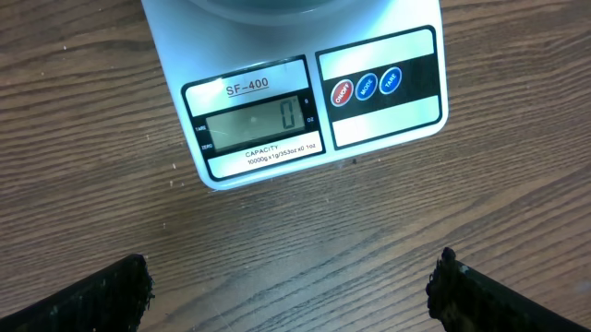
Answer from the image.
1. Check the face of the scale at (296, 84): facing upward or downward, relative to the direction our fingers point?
upward
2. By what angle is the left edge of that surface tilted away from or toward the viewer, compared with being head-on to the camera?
7 degrees toward the viewer
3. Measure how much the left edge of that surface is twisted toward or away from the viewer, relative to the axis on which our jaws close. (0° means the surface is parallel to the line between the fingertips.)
7 degrees toward the viewer
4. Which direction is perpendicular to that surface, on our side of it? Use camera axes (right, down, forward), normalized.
(0.12, 0.27, -0.96)
